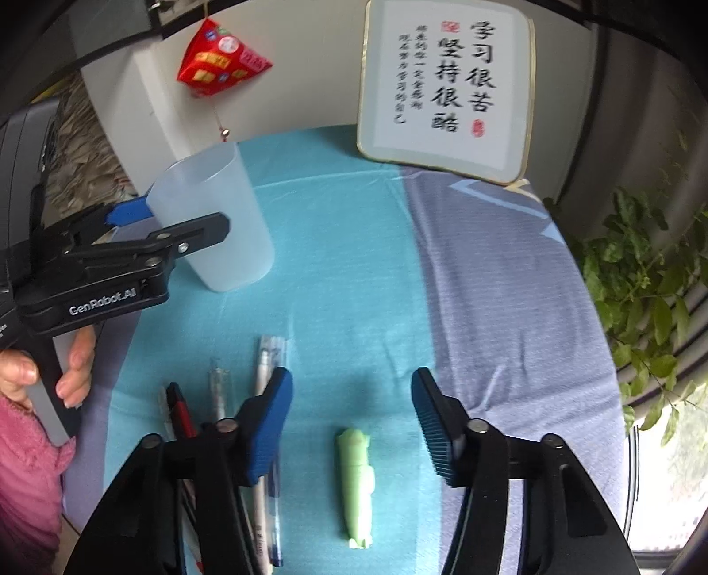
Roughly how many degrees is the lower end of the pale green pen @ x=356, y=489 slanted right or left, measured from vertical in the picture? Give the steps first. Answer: Ends: lower x=360, y=549; upper x=352, y=427
Result: 4 degrees right
